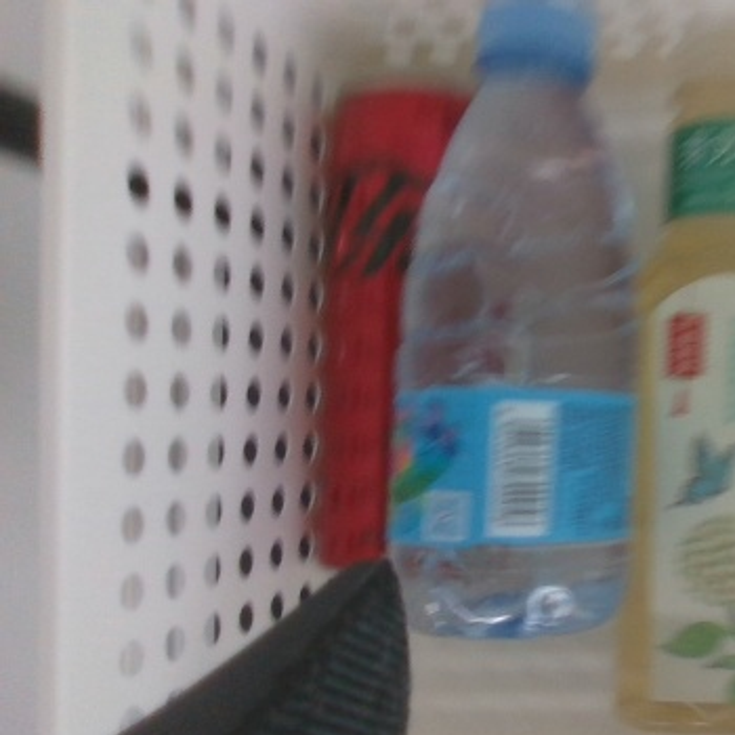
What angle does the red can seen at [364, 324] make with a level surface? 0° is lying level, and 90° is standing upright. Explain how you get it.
Ends: lower [341, 566]; upper [386, 77]
Axis, upper to lower (right, down, forward): [-0.09, 0.99, 0.09]
Up: [-0.41, -0.08, -0.91]
Result: 7°.
